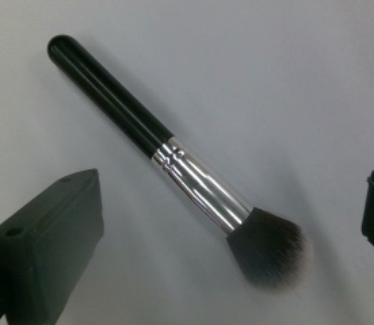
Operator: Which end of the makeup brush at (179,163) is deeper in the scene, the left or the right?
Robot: Left
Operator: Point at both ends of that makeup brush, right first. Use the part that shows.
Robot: (298,280) and (52,39)
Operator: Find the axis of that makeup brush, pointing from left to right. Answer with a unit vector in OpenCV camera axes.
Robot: (0.71, 0.69, -0.14)
